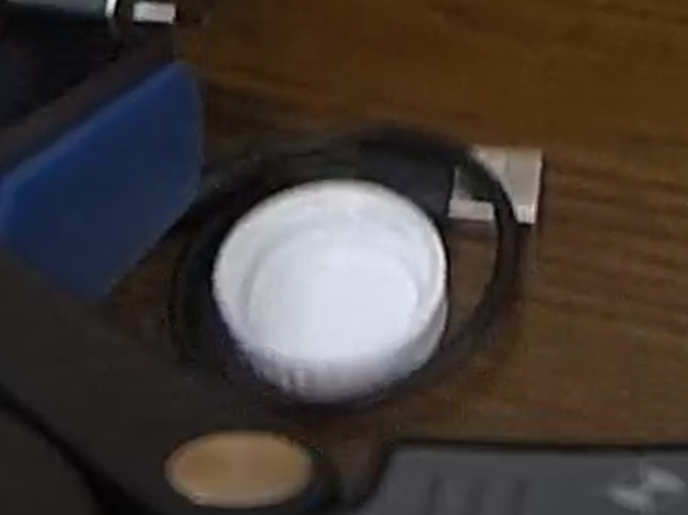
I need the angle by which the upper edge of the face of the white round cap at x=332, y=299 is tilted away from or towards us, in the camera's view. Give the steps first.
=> Normal (right, down, forward): (-0.09, -0.64, -0.76)
Result: 38° away from us
